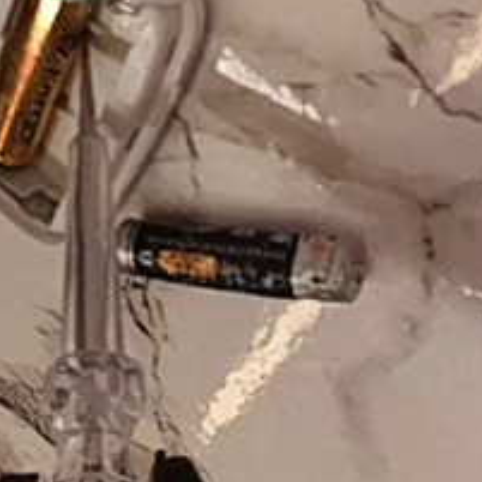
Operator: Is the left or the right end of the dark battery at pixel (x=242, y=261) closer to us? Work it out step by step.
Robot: Ends: right (x=367, y=270); left (x=116, y=249)
Axis, left to right (right, down, forward): x=0.91, y=0.07, z=-0.41
Result: Right
